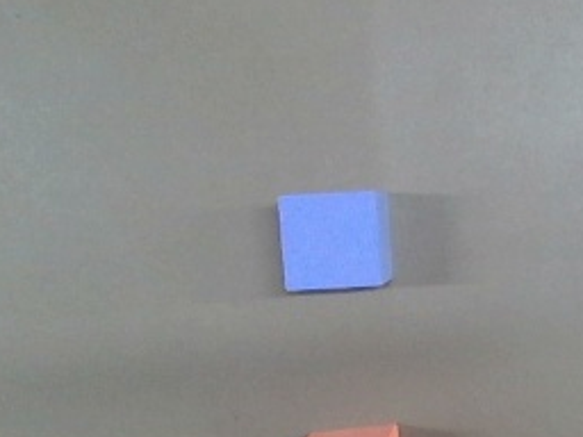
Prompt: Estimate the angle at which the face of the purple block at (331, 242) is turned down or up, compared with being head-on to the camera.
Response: 5° down

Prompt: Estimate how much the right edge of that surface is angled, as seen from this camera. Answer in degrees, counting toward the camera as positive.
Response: 12

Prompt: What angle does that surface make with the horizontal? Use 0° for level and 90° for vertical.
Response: 2°

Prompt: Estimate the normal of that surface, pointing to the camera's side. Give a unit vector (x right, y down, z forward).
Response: x=-0.24, y=0.06, z=-0.97

